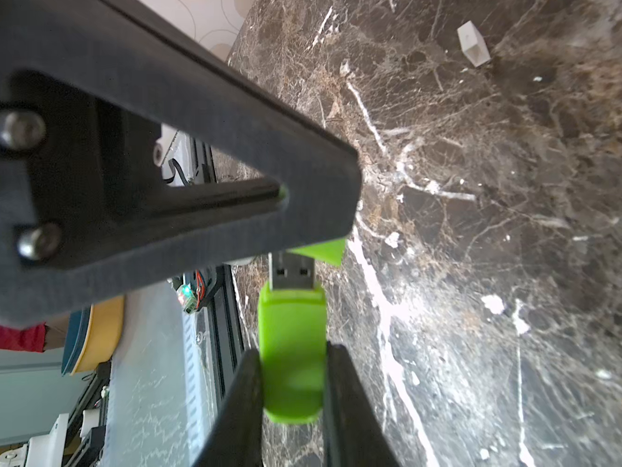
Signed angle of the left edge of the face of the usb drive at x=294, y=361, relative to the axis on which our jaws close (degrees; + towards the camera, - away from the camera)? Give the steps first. Normal (right, down, forward): (0.08, 0.32, -0.94)
Line between the fingertips: (1.00, 0.00, 0.05)
Result: 2
